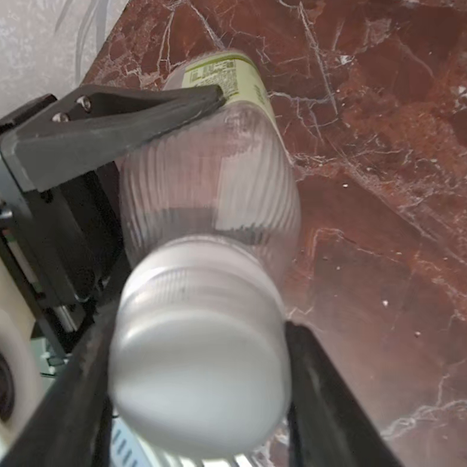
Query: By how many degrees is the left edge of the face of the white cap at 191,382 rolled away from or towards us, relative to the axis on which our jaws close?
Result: Away by 2°.
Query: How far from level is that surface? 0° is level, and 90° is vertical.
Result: 42°.
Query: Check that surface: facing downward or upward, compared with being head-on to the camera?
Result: Down.
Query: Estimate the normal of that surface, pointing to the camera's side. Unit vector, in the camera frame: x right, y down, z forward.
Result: [0.05, 0.41, -0.91]
